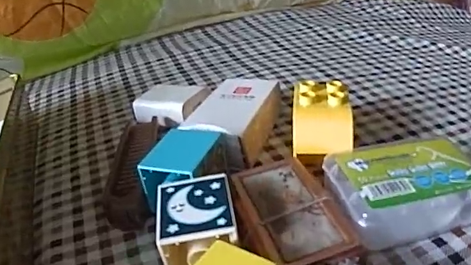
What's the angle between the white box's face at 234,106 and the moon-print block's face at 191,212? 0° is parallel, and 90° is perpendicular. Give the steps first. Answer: Normal (right, down, forward): (-0.08, -0.86, -0.51)
Other normal: (-0.13, -0.84, -0.52)
Result: 3 degrees.
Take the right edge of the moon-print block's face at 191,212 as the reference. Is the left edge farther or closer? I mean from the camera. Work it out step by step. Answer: Normal (right, down, forward): (-0.13, -0.84, -0.52)
Result: Farther.
